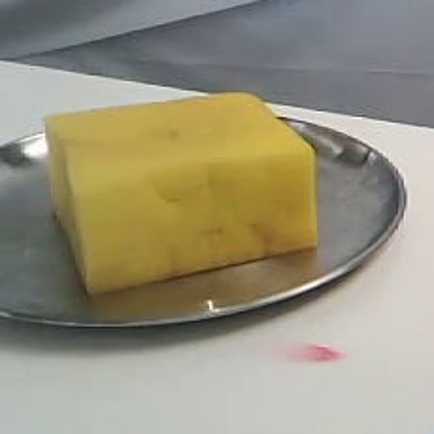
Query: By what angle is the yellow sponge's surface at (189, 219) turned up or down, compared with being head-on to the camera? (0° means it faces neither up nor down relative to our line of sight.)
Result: 23° down
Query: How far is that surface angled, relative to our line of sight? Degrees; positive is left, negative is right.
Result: -15
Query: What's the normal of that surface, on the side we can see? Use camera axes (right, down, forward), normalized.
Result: (0.26, 0.37, -0.89)
